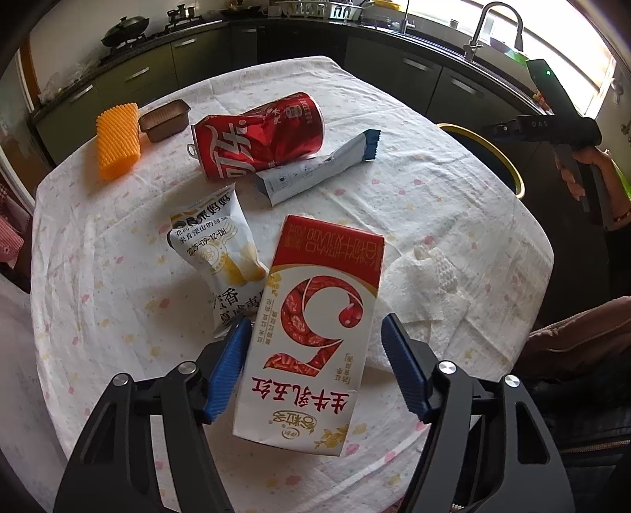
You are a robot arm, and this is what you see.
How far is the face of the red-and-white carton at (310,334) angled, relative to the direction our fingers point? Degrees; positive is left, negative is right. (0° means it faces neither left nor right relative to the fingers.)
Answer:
-5
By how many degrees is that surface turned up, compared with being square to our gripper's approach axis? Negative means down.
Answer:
31
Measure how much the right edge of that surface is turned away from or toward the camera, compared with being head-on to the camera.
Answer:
4 degrees away from the camera
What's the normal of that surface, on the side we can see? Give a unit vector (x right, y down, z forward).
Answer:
(0.09, -0.29, -0.95)
